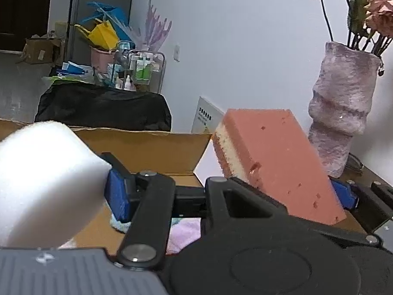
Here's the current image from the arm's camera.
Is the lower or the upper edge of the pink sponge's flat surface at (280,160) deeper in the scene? The upper edge.
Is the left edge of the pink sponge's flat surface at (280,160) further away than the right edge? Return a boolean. False
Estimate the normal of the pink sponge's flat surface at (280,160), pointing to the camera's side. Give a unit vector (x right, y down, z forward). [0.43, -0.60, -0.68]
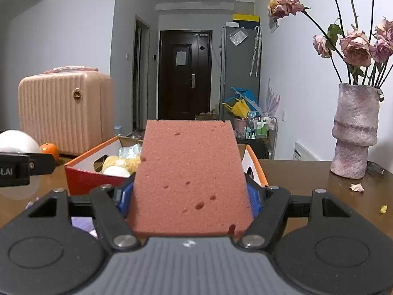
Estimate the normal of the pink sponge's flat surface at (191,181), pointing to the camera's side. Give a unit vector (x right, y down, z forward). [0.04, -0.74, -0.67]
